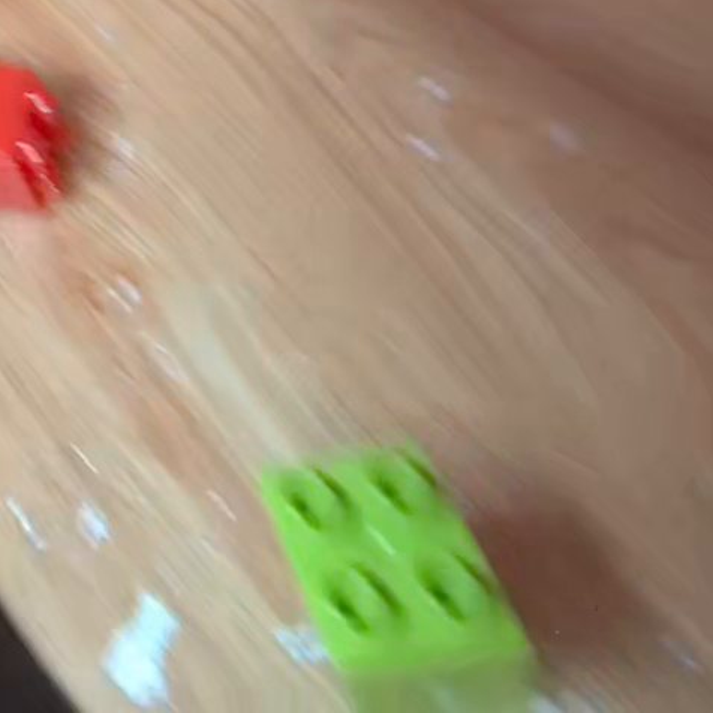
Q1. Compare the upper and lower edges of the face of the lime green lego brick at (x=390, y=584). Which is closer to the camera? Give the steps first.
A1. Normal (right, down, forward): [0.04, -0.48, -0.88]
Result: Lower.

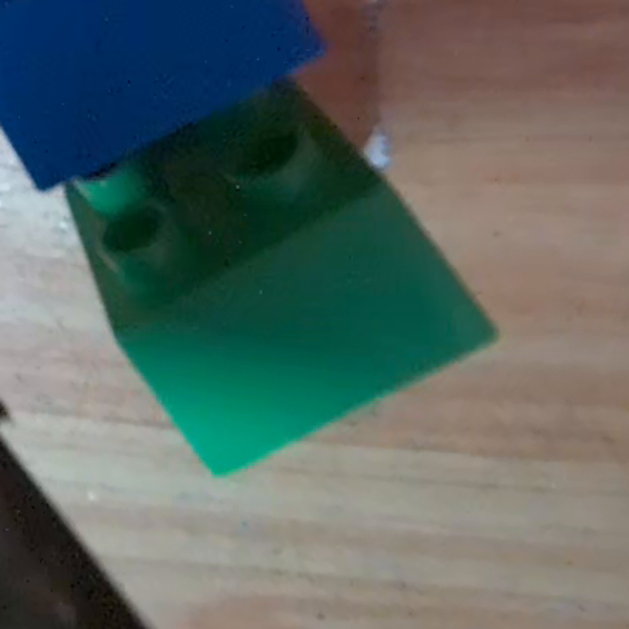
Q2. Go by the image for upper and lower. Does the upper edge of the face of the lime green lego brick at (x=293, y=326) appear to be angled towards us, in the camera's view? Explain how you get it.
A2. Normal (right, down, forward): [0.31, 0.51, -0.80]
Result: Yes.

